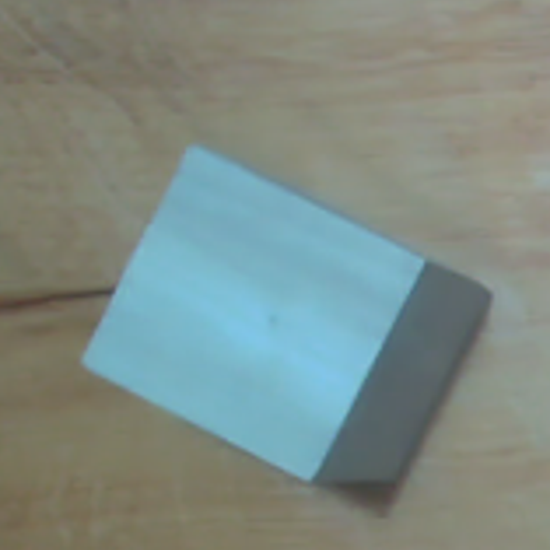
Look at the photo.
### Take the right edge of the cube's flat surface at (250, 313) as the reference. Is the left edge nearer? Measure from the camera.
No.

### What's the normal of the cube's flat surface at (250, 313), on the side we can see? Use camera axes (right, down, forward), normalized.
[-0.38, -0.08, -0.92]

